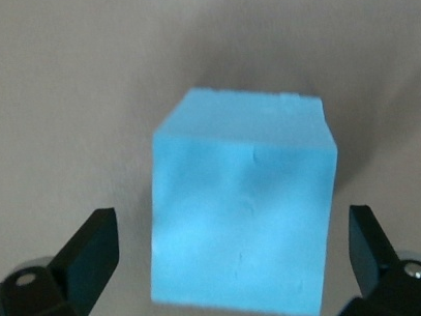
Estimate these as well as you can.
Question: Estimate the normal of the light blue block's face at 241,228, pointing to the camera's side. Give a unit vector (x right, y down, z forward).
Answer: [-0.16, 0.39, -0.91]

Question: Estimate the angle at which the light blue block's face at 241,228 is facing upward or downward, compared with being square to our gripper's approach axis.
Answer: 4 degrees down

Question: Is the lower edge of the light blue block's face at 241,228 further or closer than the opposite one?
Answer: further

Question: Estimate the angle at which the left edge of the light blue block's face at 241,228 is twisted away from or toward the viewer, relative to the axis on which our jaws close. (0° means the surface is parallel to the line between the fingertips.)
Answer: 3 degrees away

